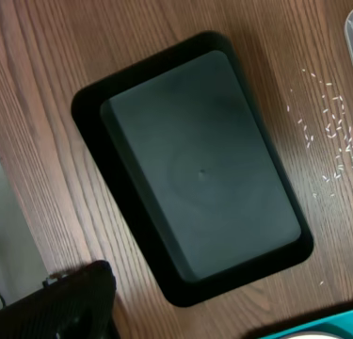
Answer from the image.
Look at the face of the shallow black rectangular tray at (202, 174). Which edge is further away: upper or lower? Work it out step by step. Normal (right, down, forward): (-0.28, 0.15, -0.95)
Result: lower
